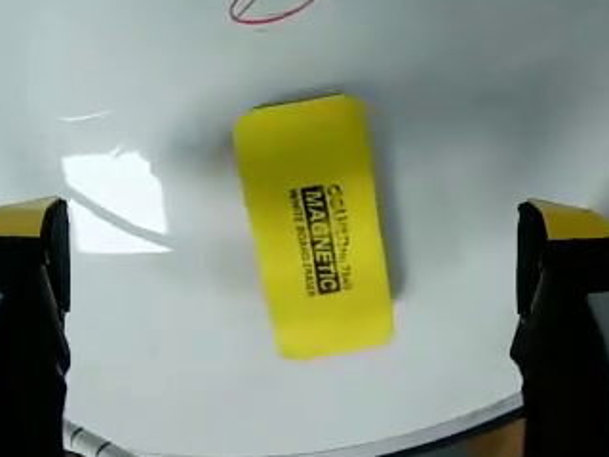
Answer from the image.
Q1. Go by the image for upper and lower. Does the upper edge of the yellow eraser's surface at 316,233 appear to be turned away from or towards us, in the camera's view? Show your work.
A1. Normal (right, down, forward): (0.06, 0.30, -0.95)
Result: Towards us.

